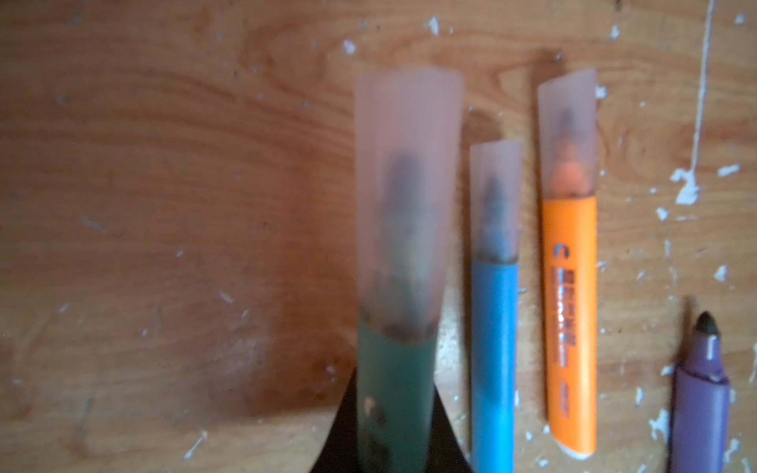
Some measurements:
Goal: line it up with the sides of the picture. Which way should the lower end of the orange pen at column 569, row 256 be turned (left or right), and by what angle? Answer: 0 degrees
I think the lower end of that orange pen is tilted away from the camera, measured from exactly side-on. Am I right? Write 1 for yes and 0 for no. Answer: 1
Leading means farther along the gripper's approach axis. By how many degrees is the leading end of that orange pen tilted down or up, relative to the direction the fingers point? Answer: up by 74 degrees
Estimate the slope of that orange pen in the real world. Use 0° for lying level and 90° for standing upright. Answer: 1 degree
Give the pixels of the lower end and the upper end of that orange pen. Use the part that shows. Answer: column 570, row 456 and column 567, row 74
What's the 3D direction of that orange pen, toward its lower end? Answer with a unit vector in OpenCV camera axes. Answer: [0.14, 0.97, 0.21]
